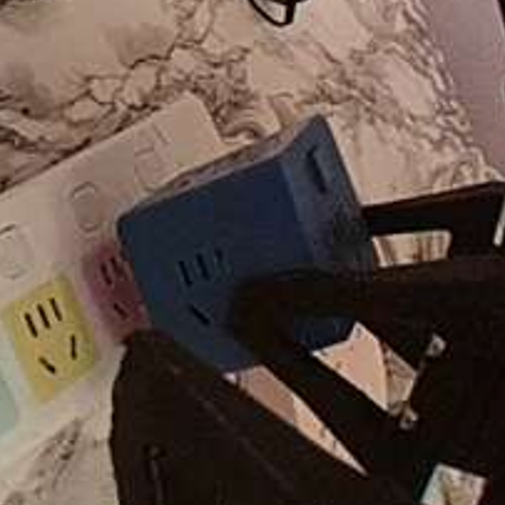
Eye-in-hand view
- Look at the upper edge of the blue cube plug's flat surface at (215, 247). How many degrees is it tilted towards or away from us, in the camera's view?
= 18° towards
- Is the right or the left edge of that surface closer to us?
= right
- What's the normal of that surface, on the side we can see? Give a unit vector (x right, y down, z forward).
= [-0.32, 0.30, -0.90]
